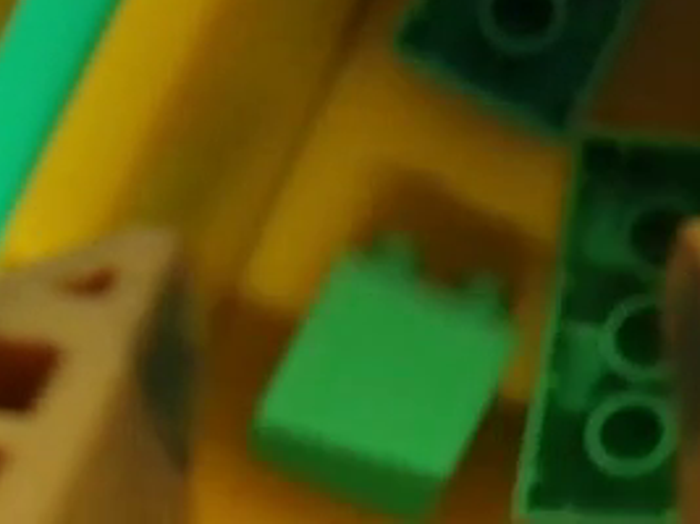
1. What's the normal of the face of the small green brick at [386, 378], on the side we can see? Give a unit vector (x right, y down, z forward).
x=-0.09, y=0.06, z=-0.99
